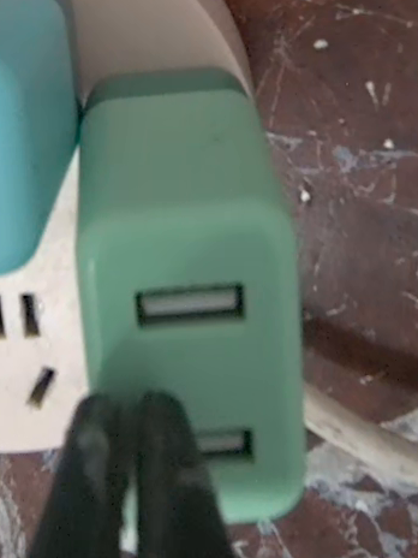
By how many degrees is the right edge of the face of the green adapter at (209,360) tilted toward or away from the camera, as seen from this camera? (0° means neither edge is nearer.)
away by 7°
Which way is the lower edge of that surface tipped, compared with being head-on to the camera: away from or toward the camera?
away
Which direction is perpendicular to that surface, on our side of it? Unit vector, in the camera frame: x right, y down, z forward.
x=0.10, y=0.50, z=-0.86
